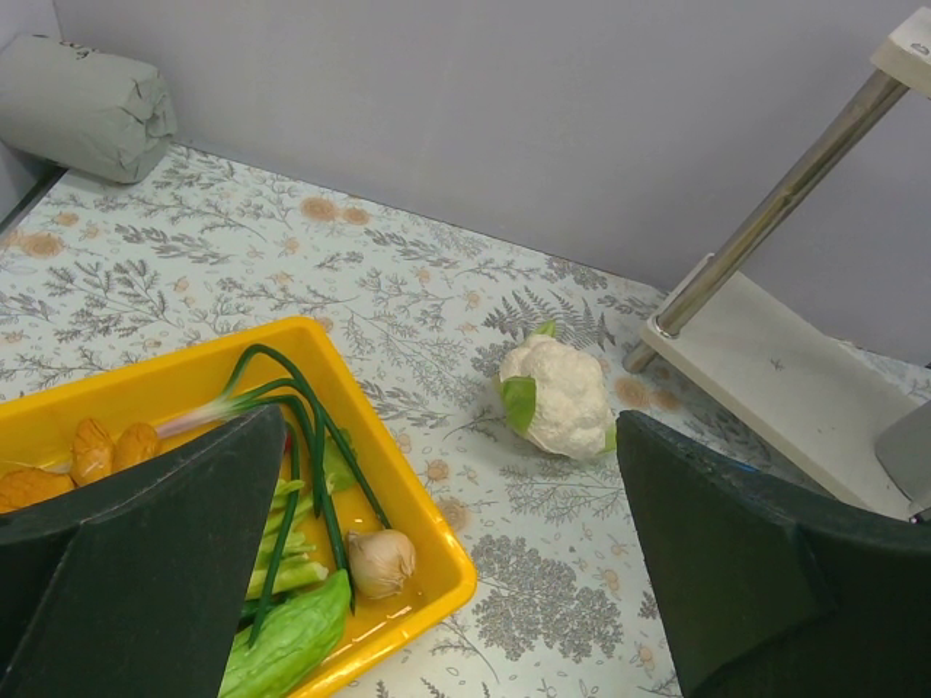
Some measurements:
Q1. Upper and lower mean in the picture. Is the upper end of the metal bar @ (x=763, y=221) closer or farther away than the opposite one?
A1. Closer

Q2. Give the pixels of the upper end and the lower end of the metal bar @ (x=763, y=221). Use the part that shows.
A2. (x=895, y=79) and (x=661, y=332)

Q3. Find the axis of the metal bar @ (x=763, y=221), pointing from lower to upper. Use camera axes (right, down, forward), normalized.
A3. x=0.31, y=-0.59, z=-0.75

